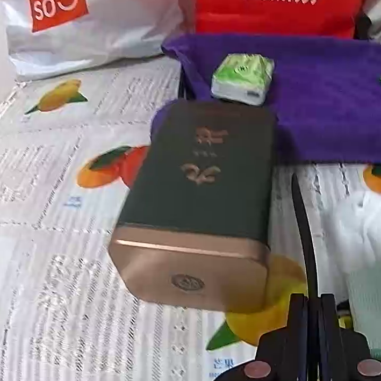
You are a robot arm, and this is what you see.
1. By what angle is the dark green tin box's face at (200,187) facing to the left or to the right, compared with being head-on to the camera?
Left by 5 degrees
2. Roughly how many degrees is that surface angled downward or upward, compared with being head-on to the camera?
Up by 43 degrees
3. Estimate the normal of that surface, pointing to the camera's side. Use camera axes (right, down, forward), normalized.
(-0.09, -0.68, -0.73)
